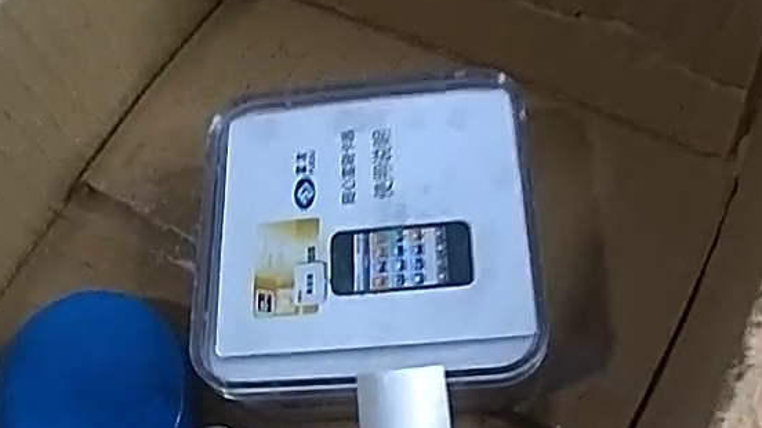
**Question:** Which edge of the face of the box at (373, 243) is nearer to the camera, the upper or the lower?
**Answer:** The lower edge.

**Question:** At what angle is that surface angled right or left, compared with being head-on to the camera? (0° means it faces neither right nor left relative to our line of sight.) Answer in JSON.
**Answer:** {"direction": "left", "degrees": 11}

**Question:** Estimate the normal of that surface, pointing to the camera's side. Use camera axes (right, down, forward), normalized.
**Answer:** (-0.16, -0.45, -0.88)

